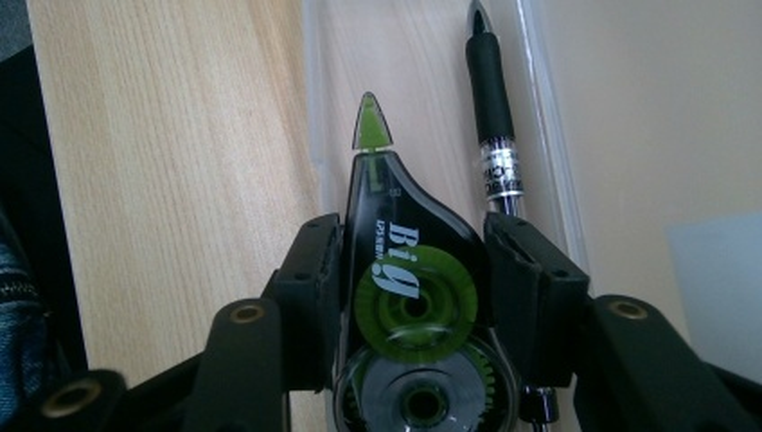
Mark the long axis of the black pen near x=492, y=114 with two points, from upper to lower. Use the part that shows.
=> x=473, y=1 and x=509, y=216
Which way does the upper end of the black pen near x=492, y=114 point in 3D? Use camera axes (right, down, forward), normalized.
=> [-0.09, -0.97, 0.21]
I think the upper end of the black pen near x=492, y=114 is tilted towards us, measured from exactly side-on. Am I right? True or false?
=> false
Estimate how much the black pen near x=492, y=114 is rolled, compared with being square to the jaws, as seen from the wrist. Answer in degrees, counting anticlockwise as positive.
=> 6
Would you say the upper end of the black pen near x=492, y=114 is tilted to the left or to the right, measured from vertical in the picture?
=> left
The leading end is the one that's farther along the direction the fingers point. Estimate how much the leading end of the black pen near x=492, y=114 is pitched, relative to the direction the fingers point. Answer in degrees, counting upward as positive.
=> 60
